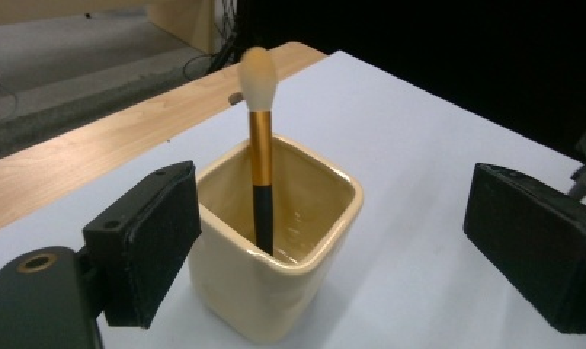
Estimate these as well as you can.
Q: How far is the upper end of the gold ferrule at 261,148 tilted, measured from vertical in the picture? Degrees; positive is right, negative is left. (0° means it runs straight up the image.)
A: 0
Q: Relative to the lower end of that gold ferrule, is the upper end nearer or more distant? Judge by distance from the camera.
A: nearer
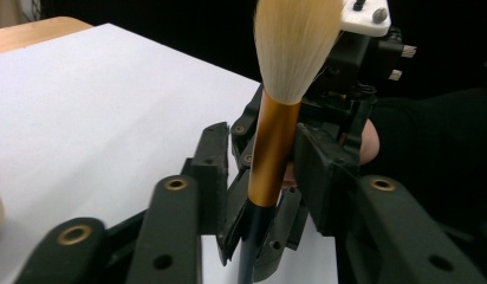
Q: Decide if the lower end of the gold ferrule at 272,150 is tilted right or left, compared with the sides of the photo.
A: left
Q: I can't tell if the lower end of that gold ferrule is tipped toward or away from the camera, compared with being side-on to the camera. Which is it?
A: away
